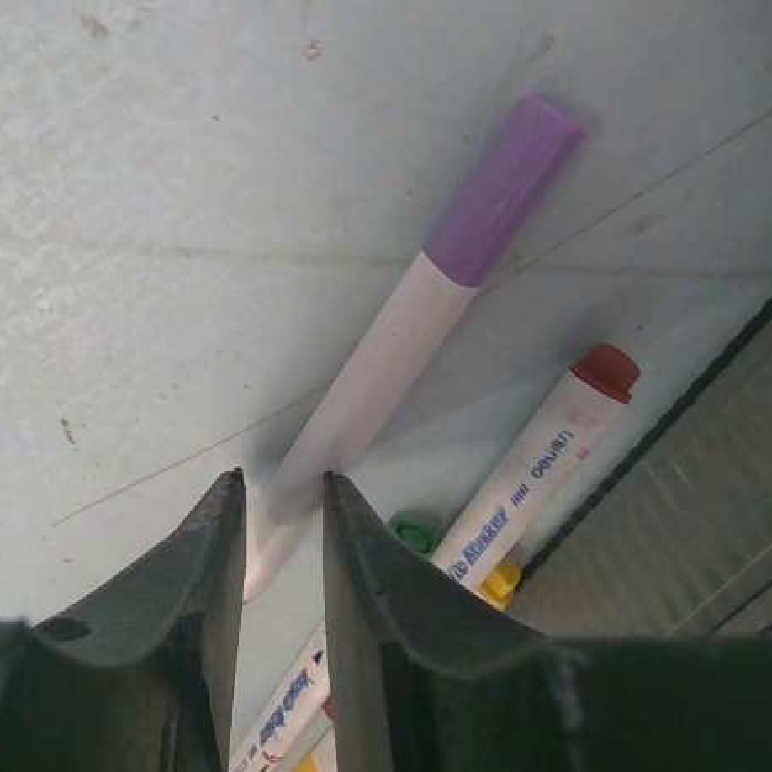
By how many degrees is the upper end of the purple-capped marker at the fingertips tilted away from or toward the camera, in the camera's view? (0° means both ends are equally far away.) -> Toward by 26 deg
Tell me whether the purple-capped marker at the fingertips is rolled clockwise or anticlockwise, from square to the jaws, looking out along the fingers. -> Clockwise
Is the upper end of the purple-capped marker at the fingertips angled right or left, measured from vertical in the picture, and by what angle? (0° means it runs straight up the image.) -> Right by 35 deg
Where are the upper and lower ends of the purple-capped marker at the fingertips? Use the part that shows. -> (559, 110) and (228, 588)
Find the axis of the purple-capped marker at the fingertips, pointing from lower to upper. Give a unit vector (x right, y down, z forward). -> (0.52, -0.75, -0.41)
